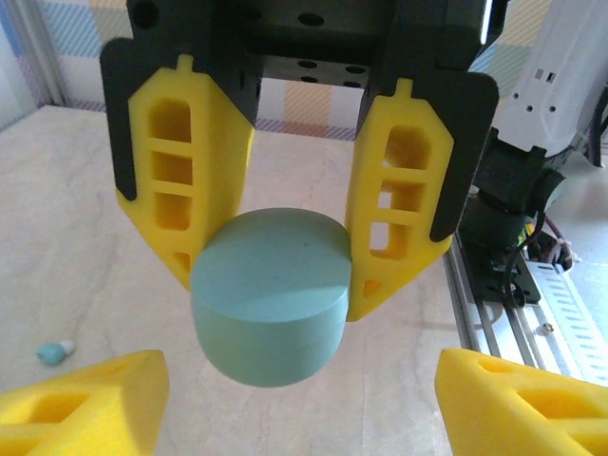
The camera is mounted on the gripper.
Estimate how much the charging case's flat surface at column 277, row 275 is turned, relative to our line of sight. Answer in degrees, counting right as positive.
0
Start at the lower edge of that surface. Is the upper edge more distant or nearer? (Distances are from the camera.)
More distant
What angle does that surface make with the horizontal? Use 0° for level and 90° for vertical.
7 degrees
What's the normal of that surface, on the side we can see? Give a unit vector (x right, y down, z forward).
x=0.04, y=-0.83, z=-0.56
